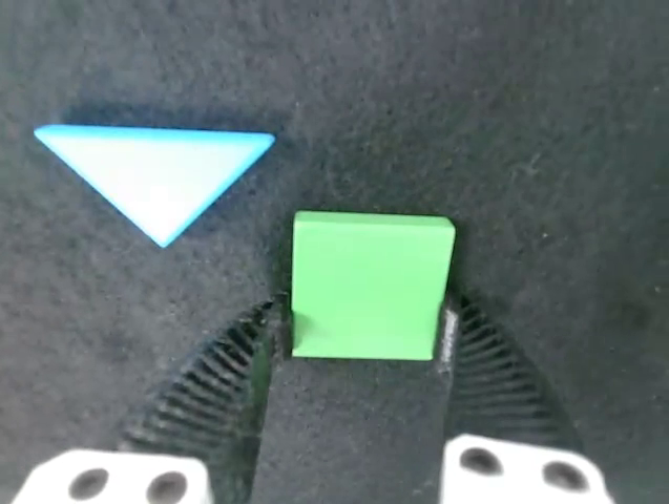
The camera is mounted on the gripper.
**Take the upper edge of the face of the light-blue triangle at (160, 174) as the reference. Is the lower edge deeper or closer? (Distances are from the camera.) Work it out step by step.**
Normal (right, down, forward): [0.02, 0.36, -0.93]
Result: deeper

